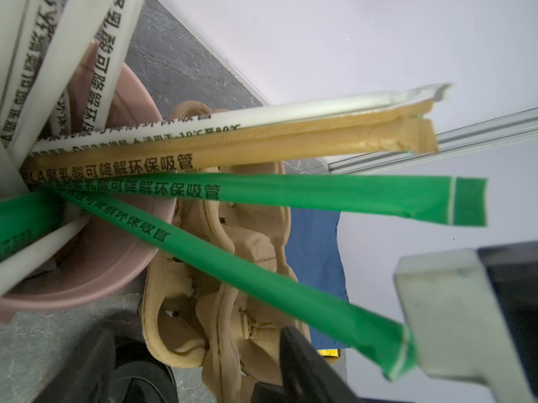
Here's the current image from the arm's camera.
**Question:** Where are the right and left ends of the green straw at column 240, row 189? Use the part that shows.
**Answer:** column 488, row 198 and column 59, row 182

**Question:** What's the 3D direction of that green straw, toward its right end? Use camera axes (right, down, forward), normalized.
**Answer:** (1.00, 0.05, -0.03)

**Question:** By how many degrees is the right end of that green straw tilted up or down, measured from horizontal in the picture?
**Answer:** 2° down.

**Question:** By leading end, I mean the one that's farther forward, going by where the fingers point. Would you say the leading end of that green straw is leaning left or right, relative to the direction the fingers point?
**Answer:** Left.

